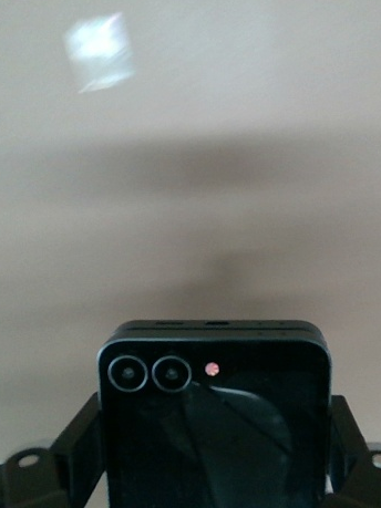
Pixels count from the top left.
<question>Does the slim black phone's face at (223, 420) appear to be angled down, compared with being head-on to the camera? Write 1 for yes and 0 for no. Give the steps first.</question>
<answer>Normal (right, down, forward): (-0.13, 0.16, -0.98)
Result: 1</answer>
